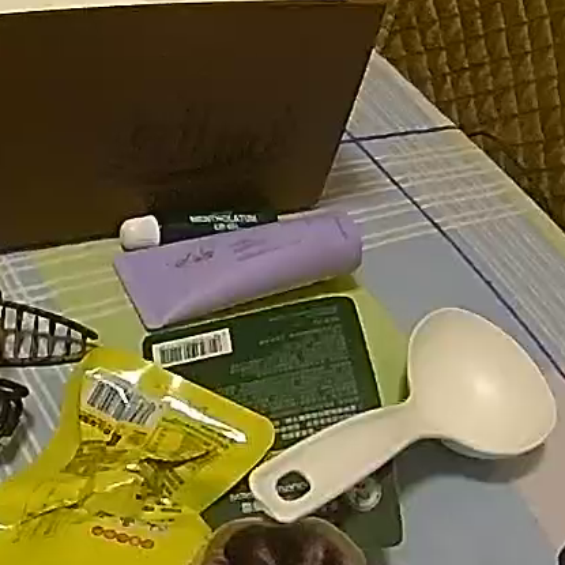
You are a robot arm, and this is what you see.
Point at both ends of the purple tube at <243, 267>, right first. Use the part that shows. <360, 234> and <125, 299>
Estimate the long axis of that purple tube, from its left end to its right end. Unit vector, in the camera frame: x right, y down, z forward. x=0.90, y=-0.25, z=0.36
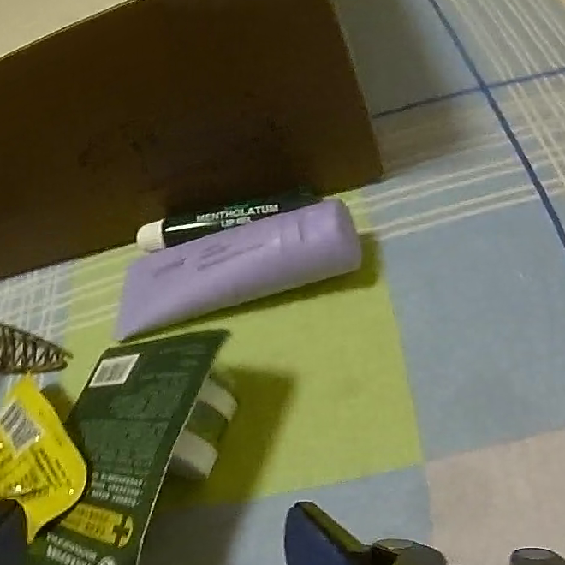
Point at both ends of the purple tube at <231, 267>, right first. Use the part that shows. <356, 230> and <106, 305>
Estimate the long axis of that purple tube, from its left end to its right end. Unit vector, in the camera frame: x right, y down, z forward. x=0.88, y=-0.24, z=-0.42
